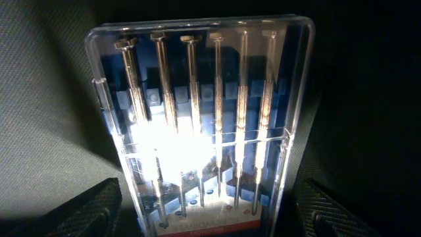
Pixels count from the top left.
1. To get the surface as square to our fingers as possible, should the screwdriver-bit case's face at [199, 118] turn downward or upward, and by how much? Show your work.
Normal (right, down, forward): (0.20, 0.51, -0.83)
Fingers: (0.00, -0.42, 0.91)
Result: turn it 7° up
